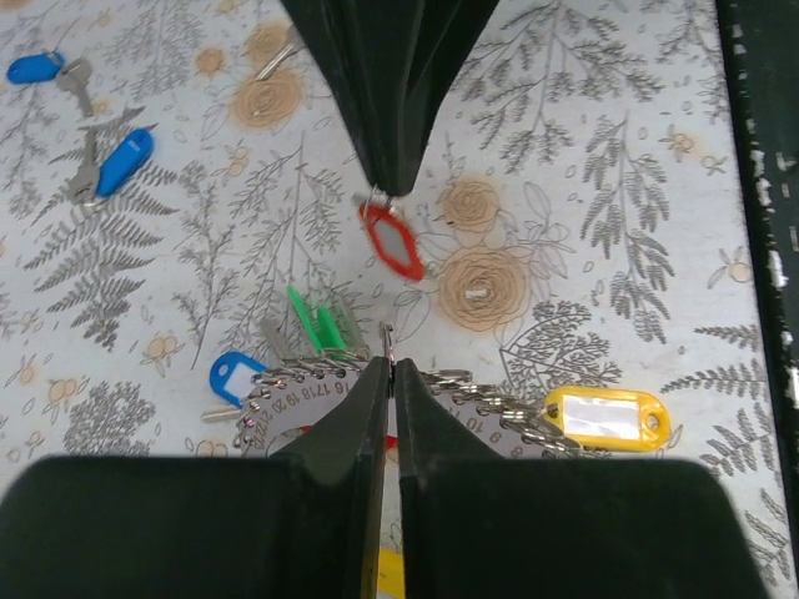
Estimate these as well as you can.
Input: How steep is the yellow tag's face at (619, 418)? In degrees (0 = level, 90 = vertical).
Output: 7 degrees.
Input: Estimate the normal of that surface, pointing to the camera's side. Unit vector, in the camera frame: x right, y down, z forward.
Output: x=-0.12, y=-0.27, z=-0.96
